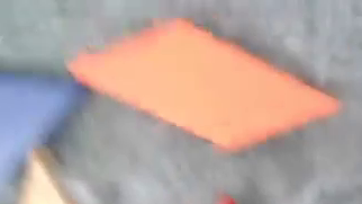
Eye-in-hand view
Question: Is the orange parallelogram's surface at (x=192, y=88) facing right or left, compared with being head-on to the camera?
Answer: Left.

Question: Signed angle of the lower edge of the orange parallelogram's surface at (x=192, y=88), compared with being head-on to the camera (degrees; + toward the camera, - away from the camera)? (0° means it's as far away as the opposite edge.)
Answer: -4

